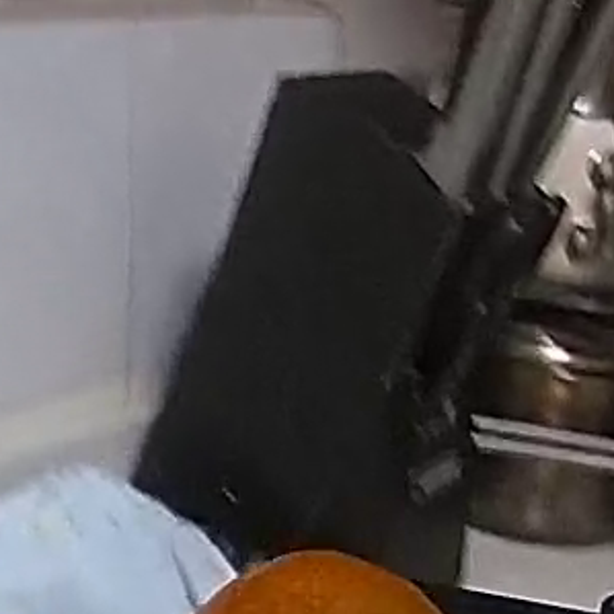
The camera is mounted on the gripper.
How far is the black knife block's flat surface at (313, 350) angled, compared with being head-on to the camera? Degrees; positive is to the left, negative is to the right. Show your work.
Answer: Normal (right, down, forward): x=-0.60, y=0.18, z=-0.78
Result: 38
